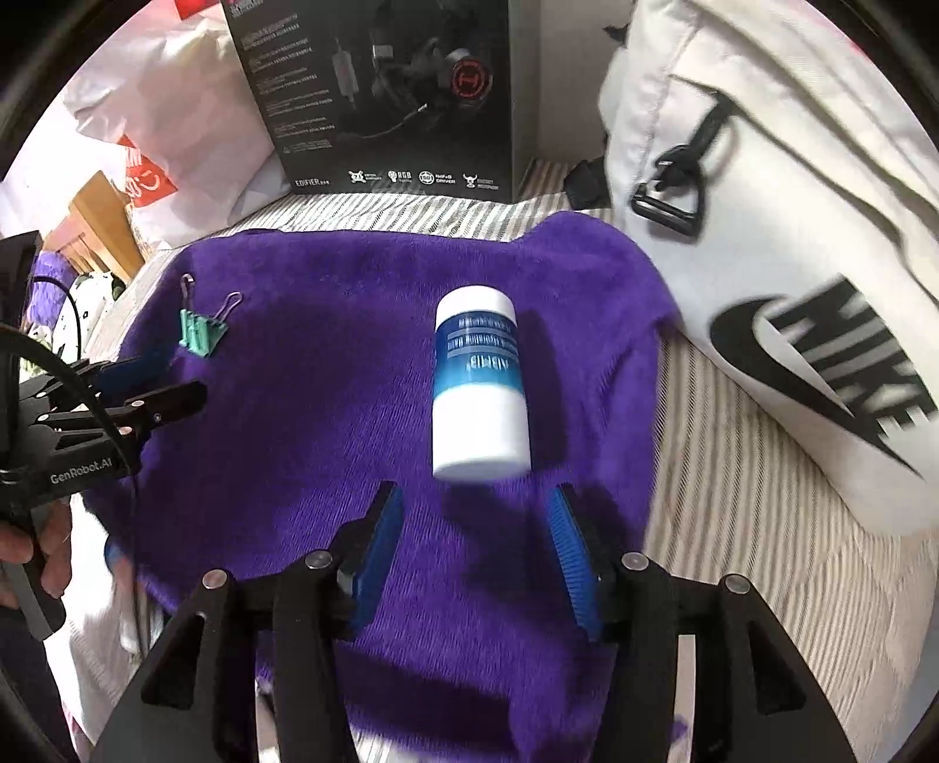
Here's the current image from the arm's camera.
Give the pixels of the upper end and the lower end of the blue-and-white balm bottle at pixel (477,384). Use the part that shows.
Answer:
(473,285) and (482,482)
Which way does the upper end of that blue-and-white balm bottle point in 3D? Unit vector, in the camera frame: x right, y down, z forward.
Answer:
(-0.03, -0.88, 0.47)
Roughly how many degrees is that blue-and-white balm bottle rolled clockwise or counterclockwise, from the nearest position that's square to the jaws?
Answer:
Counterclockwise by 3 degrees.
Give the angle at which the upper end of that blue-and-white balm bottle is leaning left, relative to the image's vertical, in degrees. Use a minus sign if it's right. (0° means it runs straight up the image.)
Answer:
3
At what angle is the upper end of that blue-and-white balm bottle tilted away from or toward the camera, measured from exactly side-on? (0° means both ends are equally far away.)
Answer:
Away from the camera by 30 degrees.
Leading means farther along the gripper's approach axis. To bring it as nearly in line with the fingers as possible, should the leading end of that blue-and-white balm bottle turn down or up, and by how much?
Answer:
Turn it down by 50 degrees.
